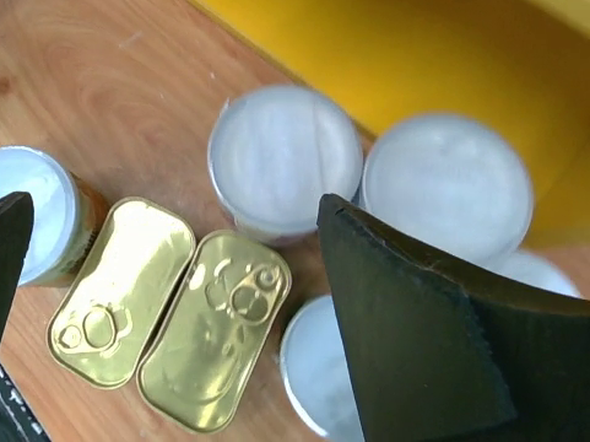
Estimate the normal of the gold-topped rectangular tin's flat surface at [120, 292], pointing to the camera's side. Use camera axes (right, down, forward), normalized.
[0.10, -0.11, -0.99]

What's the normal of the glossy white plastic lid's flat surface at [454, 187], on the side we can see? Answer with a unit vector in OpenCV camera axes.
[0.06, -0.14, -0.99]

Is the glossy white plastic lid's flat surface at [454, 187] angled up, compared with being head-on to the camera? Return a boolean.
true

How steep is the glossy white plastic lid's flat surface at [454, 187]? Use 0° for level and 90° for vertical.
2 degrees

